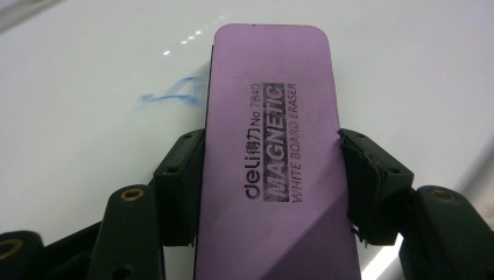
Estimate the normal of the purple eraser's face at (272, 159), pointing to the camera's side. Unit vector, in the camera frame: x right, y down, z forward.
(0.02, -0.36, -0.93)
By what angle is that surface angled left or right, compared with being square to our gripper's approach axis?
2° right.
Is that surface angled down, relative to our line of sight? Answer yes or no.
No.
